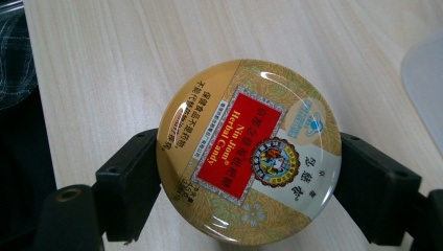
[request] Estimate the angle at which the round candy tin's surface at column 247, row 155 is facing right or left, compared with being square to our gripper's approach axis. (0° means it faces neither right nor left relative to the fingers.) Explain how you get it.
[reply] Normal (right, down, forward): x=-0.05, y=-0.08, z=-1.00
Fingers: x=-0.01, y=-0.29, z=0.96
Result: 3° left
